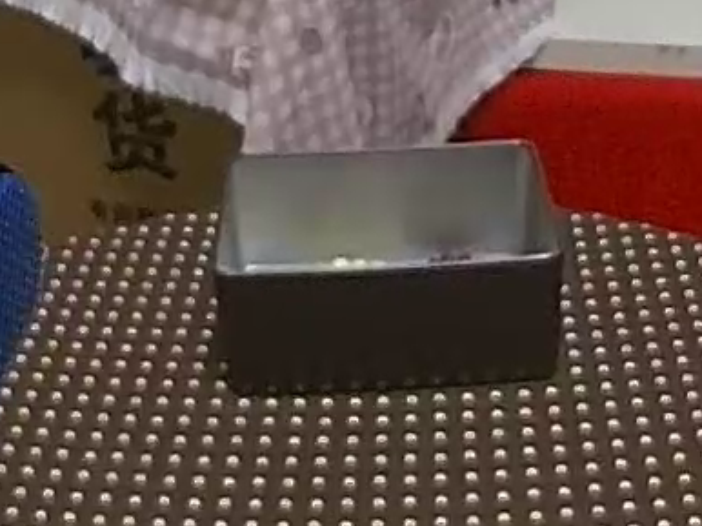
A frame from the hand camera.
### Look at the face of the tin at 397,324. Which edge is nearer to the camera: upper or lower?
the upper edge

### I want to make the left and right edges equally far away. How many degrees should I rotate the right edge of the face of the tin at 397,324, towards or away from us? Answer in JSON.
{"turn": "towards", "degrees": 5}

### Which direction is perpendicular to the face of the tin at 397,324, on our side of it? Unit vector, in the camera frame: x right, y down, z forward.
x=0.03, y=0.58, z=-0.82

